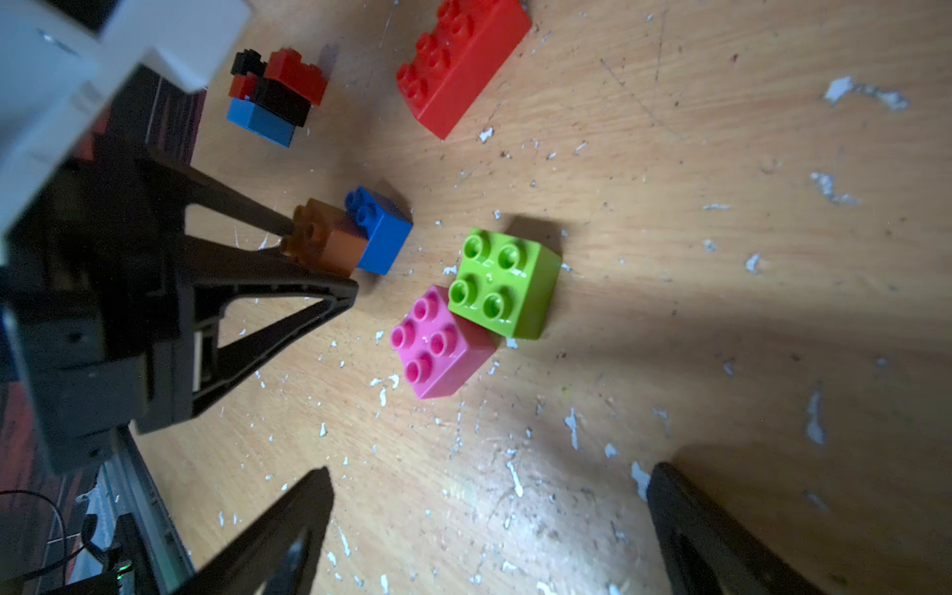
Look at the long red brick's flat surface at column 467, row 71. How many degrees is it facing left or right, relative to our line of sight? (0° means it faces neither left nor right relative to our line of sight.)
Right by 24°.
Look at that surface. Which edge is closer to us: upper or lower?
The upper edge.
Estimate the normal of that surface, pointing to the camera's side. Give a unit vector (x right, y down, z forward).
x=0.40, y=0.76, z=-0.52
